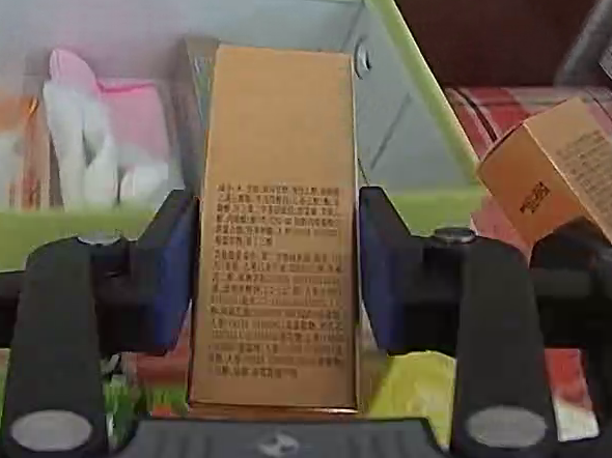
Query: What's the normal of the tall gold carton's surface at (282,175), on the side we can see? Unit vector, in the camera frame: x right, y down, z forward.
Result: x=0.10, y=-0.41, z=-0.91
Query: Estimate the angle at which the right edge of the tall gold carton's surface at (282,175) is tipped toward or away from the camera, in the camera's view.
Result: 5° away
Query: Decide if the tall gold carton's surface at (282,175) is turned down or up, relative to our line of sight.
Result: up
